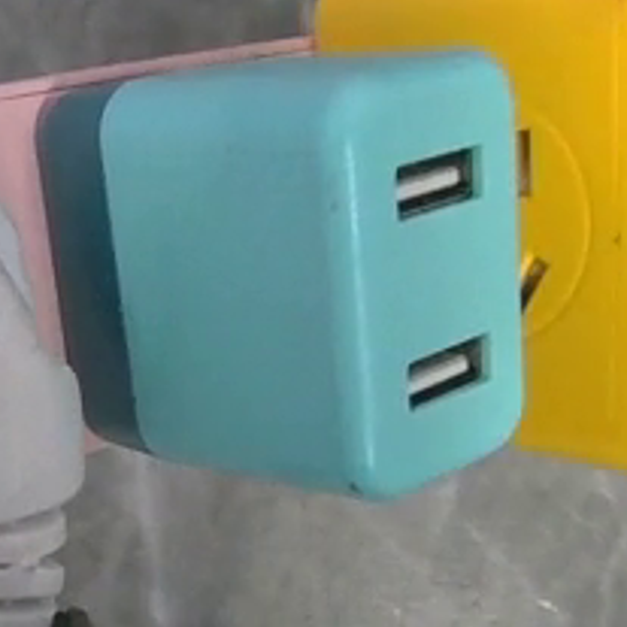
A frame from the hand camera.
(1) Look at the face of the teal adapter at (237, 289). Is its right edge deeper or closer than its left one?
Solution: Closer.
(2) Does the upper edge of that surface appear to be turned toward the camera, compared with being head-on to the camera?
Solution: Yes.
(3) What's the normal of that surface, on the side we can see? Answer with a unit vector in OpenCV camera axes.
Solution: [-0.58, 0.20, -0.79]
